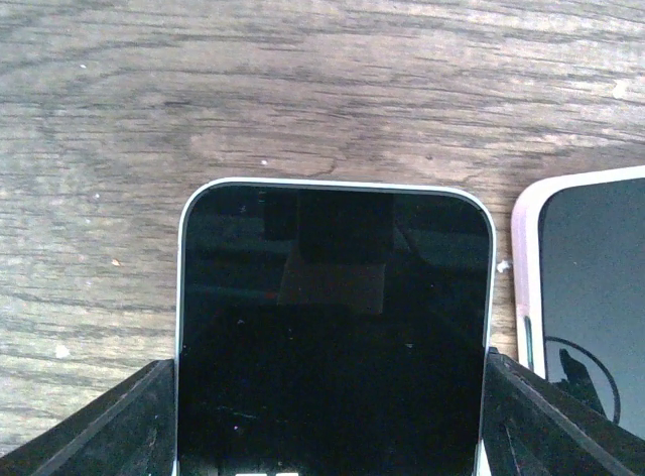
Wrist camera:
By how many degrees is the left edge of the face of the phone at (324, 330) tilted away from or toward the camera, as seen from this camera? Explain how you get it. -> Normal (right, down, forward): (0.00, 0.05, -1.00)
Result: 0°.
